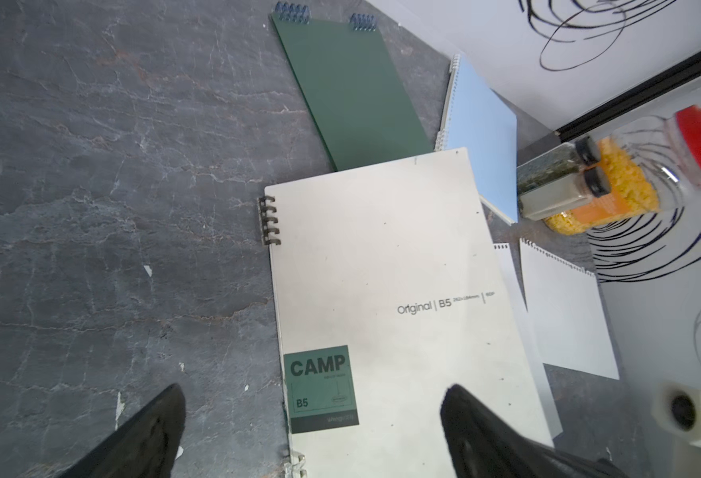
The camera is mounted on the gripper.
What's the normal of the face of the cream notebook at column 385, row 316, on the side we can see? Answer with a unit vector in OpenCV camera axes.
x=0.07, y=-0.22, z=-0.97

